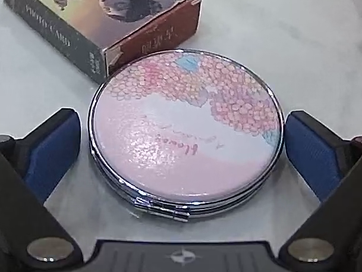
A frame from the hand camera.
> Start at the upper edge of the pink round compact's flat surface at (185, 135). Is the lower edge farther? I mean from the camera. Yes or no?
no
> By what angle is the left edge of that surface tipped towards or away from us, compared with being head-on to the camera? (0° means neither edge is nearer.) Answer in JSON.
{"direction": "none", "degrees": 0}
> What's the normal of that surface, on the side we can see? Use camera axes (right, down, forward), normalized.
[-0.01, -0.53, -0.85]
